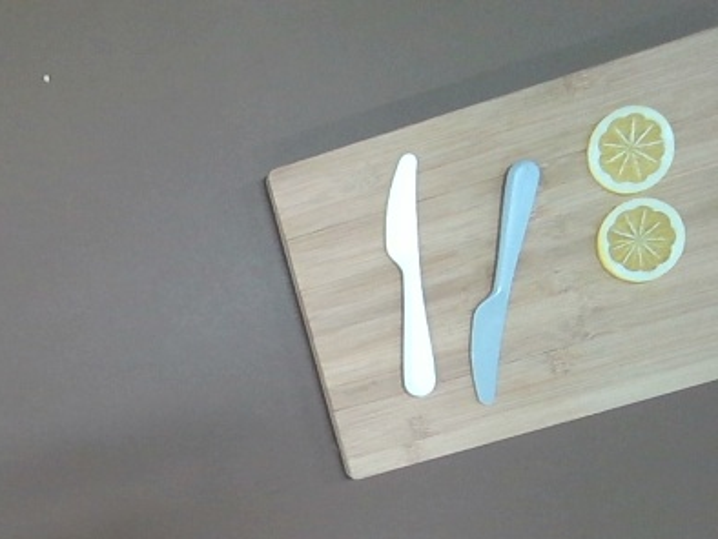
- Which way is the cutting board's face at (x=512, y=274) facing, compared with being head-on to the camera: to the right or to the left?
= To the right
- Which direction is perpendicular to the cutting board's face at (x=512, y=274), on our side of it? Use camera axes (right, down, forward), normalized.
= x=0.24, y=-0.12, z=-0.96
